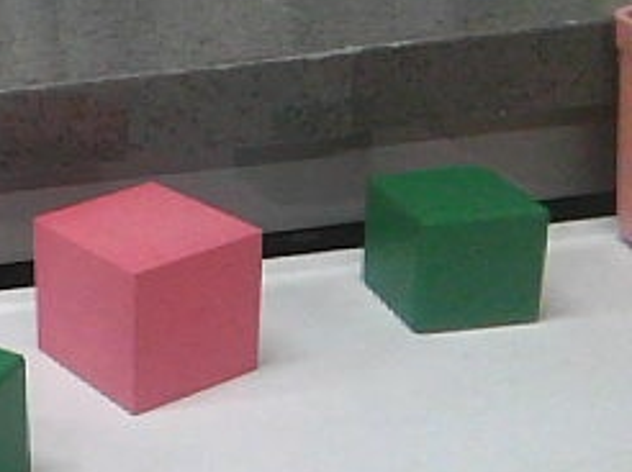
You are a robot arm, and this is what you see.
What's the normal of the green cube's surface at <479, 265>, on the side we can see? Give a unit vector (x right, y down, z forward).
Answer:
(0.36, 0.42, -0.83)
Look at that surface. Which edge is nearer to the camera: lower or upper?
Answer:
The upper edge
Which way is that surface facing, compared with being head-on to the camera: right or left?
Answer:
Right
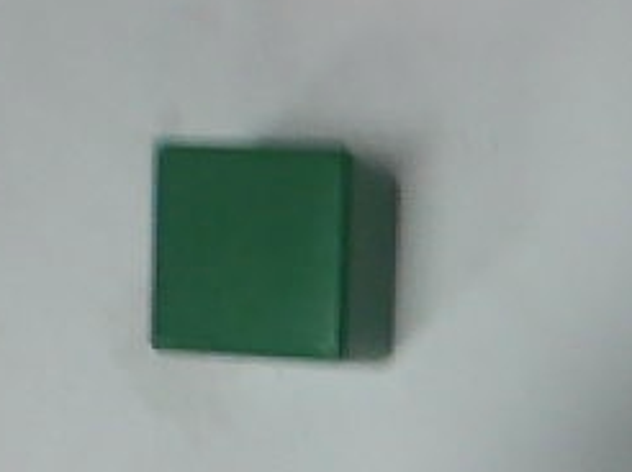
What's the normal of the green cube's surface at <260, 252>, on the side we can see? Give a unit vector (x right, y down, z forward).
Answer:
(-0.33, -0.05, -0.94)
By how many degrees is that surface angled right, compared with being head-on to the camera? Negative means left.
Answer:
-22
